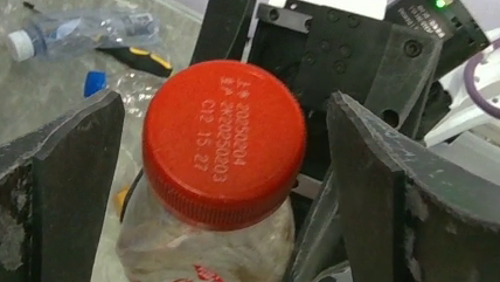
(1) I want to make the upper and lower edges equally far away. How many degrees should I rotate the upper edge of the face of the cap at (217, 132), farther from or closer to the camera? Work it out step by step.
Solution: Normal (right, down, forward): [0.09, -0.38, -0.92]
Result: Turn it 23° closer to the camera.
